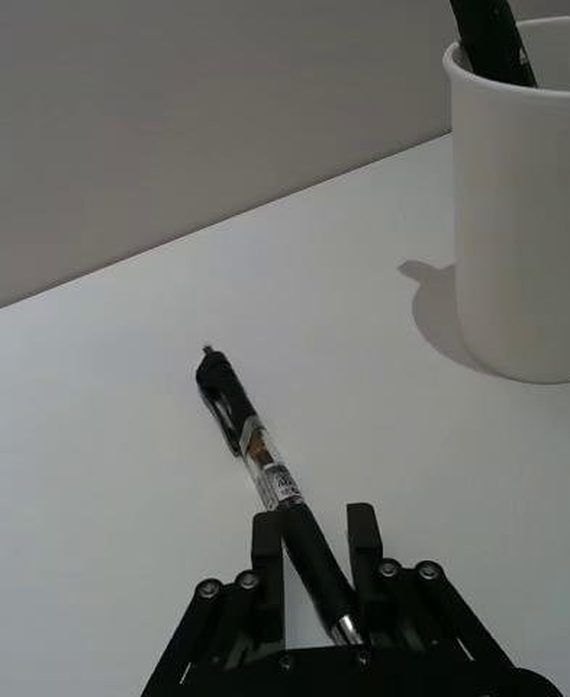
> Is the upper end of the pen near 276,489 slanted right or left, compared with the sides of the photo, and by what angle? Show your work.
Ends: upper 201,348; lower 359,644
Result: 28 degrees left.
